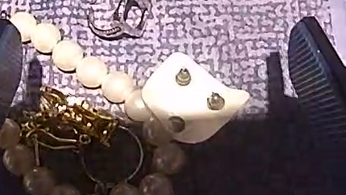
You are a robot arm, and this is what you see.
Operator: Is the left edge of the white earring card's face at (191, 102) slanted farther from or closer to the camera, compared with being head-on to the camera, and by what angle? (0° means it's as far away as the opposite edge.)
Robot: Closer by 8 deg.
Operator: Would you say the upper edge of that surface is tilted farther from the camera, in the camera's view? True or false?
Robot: True.
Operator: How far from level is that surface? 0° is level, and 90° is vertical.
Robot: 7 deg.
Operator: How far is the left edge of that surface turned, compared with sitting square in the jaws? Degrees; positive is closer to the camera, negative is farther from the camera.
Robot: 3
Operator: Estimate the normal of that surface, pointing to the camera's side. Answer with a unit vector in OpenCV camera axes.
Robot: x=0.10, y=-0.27, z=-0.96
